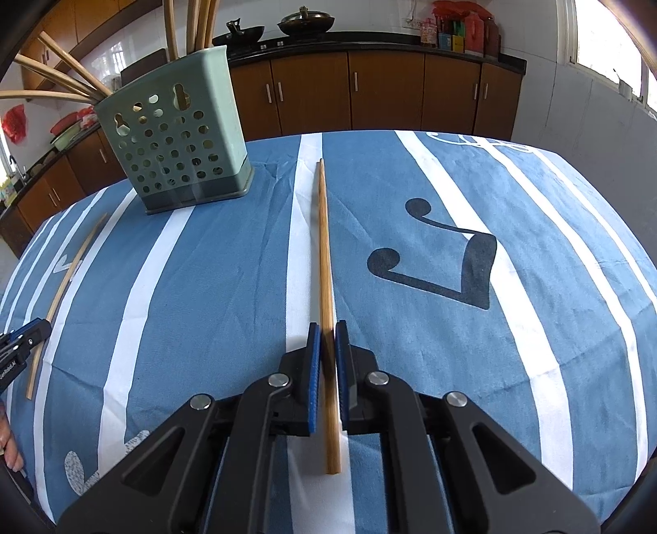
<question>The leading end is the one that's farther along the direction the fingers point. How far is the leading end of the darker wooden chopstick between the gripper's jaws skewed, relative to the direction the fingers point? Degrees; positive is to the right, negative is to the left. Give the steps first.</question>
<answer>Ends: upper column 320, row 158; lower column 334, row 474
Axis, lower to upper (right, down, forward): (-0.04, -0.77, 0.64)
Fingers: (0.00, -0.26, 0.97)
Result: -3</answer>
